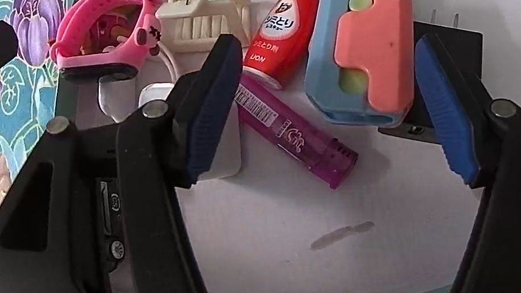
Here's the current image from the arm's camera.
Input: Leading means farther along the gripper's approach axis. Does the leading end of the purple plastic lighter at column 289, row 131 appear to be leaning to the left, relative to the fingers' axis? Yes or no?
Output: yes
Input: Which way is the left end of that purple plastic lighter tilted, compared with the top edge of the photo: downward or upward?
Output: up
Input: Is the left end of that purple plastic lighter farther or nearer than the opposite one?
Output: farther
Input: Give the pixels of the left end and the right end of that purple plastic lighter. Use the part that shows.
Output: column 233, row 86 and column 349, row 173
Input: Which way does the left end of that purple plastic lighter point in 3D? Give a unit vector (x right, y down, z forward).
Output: [-0.73, -0.63, 0.27]
